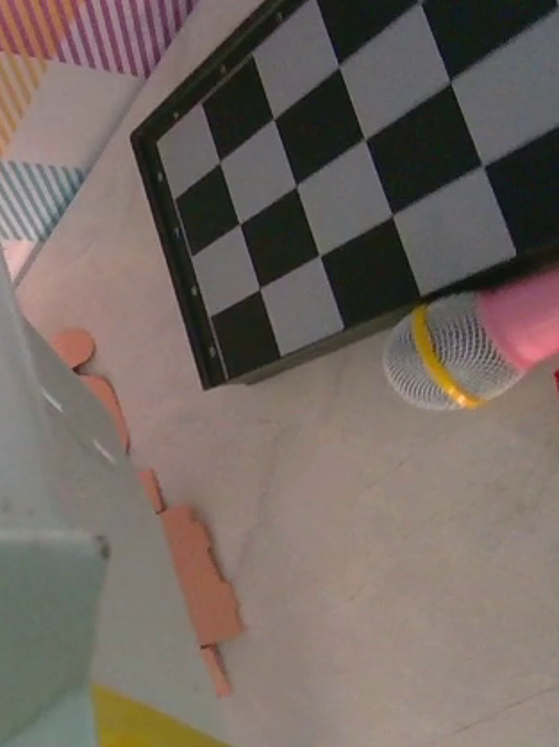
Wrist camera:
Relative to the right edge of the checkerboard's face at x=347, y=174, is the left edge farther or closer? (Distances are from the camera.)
Farther
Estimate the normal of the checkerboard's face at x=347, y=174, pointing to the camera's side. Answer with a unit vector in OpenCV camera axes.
[-0.62, 0.07, -0.78]
